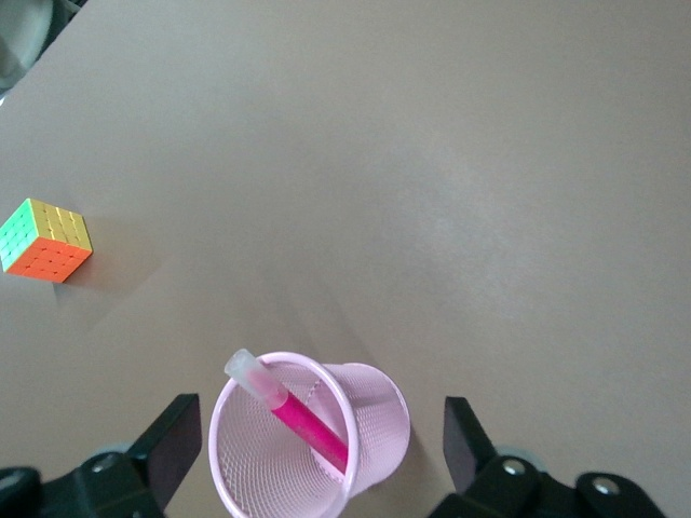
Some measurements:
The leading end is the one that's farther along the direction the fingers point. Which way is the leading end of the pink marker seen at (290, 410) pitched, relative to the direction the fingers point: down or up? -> Down.
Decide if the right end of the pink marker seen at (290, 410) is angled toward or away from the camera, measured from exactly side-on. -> Away.
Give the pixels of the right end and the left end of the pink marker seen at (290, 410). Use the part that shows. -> (350, 465) and (232, 356)
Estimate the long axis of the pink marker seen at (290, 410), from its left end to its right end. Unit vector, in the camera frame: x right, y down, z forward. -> [0.55, 0.72, 0.42]
